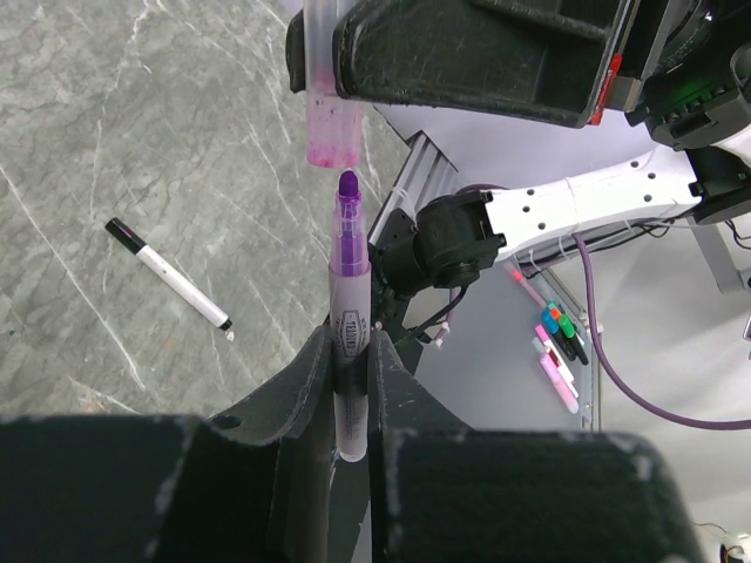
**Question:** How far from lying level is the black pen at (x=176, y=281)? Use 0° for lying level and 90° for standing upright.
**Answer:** 1°

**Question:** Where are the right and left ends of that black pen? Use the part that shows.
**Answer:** (x=238, y=335) and (x=109, y=221)

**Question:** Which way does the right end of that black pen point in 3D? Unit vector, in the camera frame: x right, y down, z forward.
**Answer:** x=0.65, y=0.69, z=0.33

